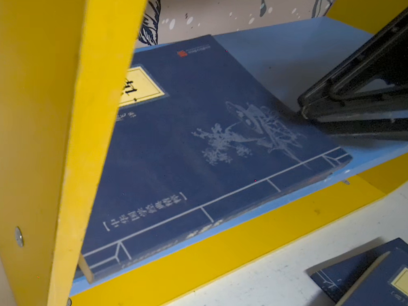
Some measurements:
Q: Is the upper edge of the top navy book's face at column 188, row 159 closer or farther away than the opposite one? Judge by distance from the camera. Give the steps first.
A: Normal (right, down, forward): x=0.45, y=-0.67, z=-0.58
Result: Farther away
